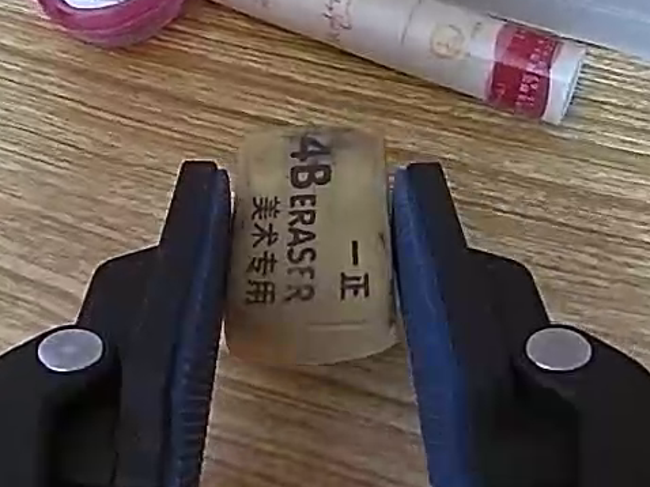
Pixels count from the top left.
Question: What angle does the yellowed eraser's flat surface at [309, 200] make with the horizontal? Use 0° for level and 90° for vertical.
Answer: 15°

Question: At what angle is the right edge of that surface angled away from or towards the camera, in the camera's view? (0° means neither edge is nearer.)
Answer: away from the camera by 8°

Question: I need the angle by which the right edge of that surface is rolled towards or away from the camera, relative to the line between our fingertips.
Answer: away from the camera by 6°

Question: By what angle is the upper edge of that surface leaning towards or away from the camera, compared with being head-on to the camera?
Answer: away from the camera by 31°

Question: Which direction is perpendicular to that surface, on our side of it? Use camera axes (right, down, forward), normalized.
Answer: [0.13, -0.47, -0.87]

